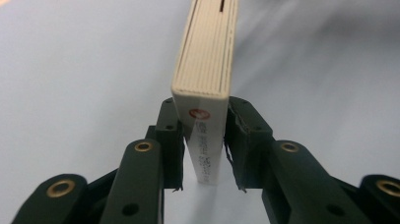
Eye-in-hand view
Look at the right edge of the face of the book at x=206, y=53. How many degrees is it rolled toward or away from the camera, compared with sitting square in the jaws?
Toward by 4 degrees.
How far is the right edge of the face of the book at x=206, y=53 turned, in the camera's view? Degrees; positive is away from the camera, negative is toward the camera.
-1
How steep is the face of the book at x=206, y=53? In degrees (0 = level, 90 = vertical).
6 degrees.
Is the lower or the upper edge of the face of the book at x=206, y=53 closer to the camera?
Lower.
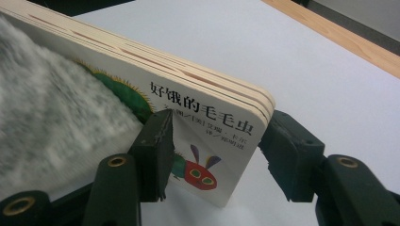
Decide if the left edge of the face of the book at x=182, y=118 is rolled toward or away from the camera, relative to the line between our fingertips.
Away.
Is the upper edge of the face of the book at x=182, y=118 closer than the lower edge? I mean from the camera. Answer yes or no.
Yes.
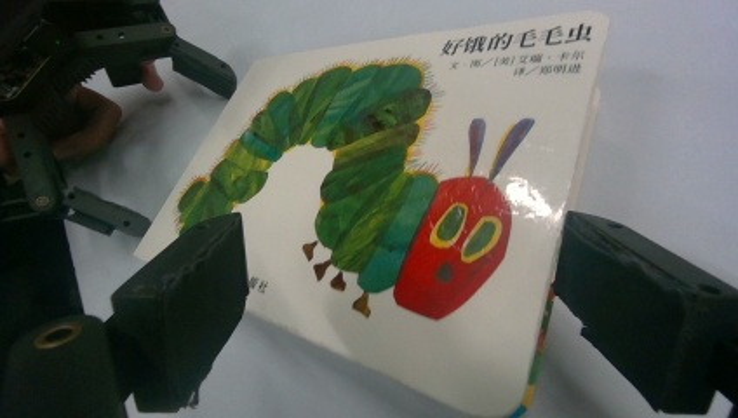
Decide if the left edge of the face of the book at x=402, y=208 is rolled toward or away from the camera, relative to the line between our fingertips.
Away.
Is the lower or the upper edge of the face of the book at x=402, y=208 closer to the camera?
Lower.
